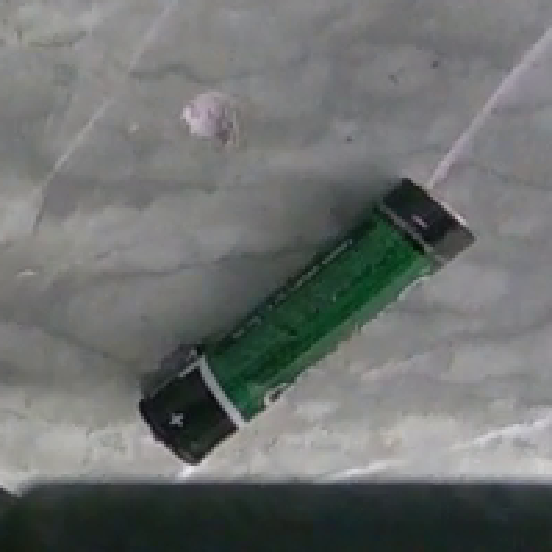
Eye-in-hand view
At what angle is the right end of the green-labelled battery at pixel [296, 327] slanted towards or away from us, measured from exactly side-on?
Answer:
7° towards us
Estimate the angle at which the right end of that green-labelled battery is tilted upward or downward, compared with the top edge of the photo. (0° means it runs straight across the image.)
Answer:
38° upward
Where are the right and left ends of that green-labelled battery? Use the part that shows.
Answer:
[447, 211] and [156, 436]
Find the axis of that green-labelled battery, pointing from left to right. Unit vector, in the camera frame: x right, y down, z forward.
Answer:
[0.74, -0.66, -0.10]
